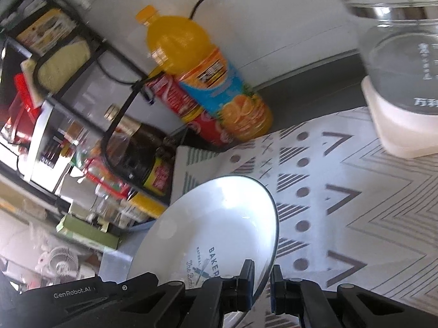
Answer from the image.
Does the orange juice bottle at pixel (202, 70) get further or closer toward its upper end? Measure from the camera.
Closer
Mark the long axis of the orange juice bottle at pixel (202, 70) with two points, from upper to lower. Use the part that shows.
(141, 10) and (261, 136)
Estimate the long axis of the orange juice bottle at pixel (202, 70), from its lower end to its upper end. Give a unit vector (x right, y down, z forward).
[-0.66, -0.59, -0.47]
